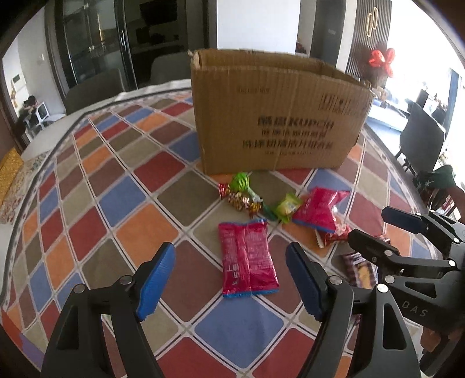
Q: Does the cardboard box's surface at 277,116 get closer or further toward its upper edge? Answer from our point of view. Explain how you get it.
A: Normal (right, down, forward): x=0.11, y=0.80, z=-0.59
Result: closer
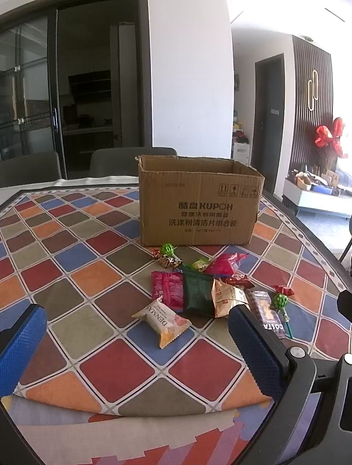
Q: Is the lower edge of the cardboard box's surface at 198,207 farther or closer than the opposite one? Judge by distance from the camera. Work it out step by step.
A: Normal (right, down, forward): x=0.12, y=0.53, z=-0.84
Result: farther
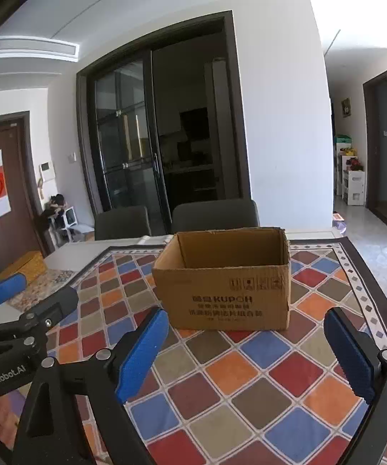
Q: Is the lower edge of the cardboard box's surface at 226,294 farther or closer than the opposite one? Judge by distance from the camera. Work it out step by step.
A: Normal (right, down, forward): x=-0.29, y=0.43, z=-0.86
Result: farther
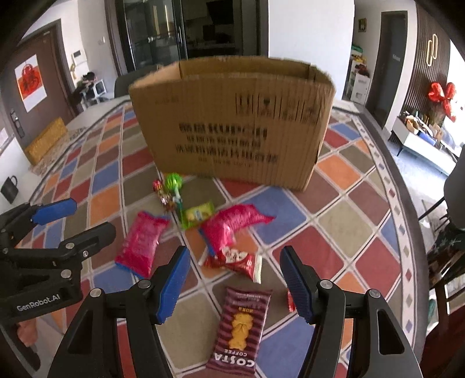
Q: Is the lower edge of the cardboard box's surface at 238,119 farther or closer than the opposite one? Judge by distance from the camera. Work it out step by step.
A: Normal (right, down, forward): x=-0.24, y=0.77, z=-0.60
Result: farther
